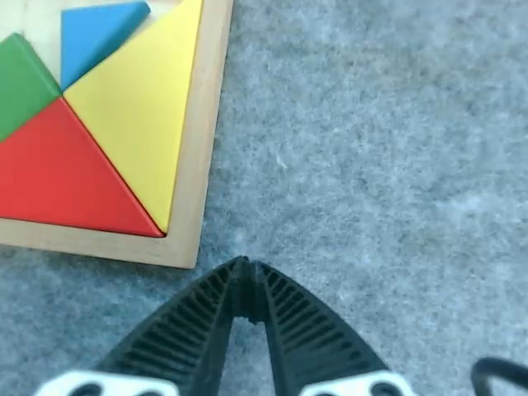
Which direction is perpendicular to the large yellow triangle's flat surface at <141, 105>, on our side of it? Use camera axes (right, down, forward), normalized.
(-0.09, -0.13, -0.99)
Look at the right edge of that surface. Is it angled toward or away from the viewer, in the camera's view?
Toward.
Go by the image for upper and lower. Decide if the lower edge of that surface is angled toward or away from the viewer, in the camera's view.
Toward.
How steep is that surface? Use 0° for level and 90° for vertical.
1°.
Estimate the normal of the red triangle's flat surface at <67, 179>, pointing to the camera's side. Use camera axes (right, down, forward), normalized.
(-0.11, -0.13, -0.99)
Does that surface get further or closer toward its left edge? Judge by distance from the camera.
Further.
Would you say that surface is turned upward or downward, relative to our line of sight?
Up.
